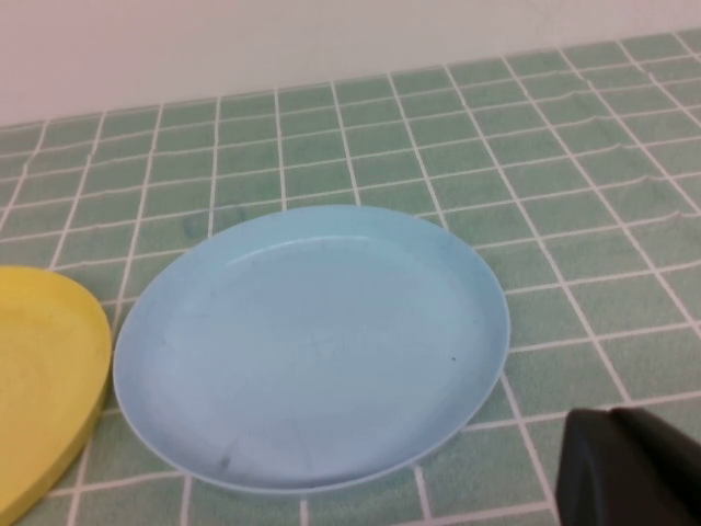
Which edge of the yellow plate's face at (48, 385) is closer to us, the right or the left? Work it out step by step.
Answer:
Normal (right, down, forward): [-0.11, -0.72, -0.69]
Result: the right edge
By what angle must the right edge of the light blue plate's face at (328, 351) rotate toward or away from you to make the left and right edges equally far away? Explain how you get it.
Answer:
Normal (right, down, forward): [-0.07, -0.73, -0.68]
Result: turn it away from me by 7 degrees
